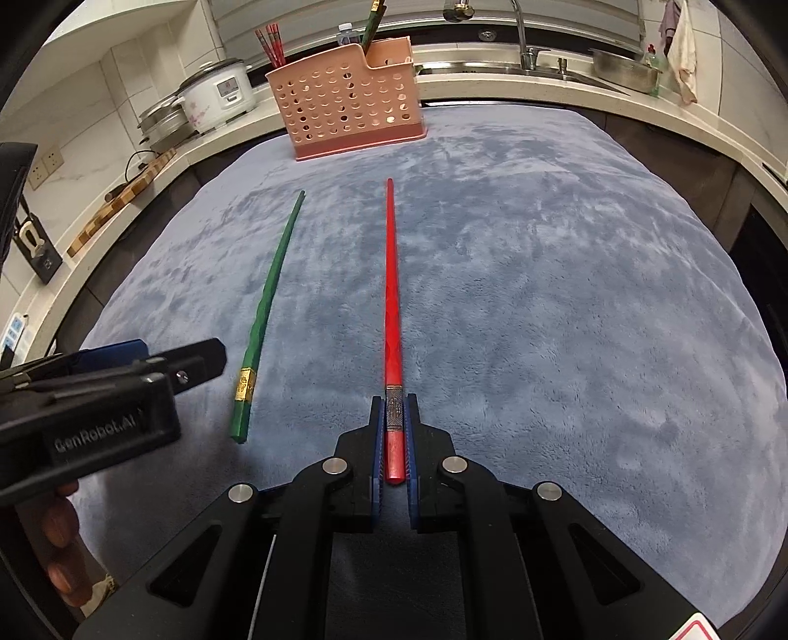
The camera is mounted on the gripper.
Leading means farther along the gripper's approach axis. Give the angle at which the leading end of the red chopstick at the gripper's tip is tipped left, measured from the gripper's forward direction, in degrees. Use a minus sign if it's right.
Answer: 1
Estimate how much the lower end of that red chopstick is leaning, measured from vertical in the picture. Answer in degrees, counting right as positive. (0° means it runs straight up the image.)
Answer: 1
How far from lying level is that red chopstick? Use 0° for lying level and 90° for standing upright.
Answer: 3 deg
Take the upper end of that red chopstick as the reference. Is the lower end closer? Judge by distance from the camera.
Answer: yes
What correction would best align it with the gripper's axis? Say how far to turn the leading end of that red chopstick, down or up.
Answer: turn it down by 36 deg
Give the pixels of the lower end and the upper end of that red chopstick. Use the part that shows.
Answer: <395, 484> and <390, 178>
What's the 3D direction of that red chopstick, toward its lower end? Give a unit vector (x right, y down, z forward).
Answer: (0.02, 0.75, -0.66)
